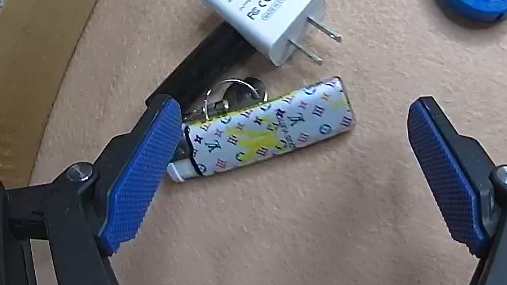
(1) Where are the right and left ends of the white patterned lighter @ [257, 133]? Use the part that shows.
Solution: [349, 98] and [165, 164]
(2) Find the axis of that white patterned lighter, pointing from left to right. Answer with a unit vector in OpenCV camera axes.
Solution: [0.91, -0.34, -0.23]
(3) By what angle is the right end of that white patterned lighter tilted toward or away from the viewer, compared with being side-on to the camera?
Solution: 13° toward
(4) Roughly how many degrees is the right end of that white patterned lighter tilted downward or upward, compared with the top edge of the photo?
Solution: 20° up
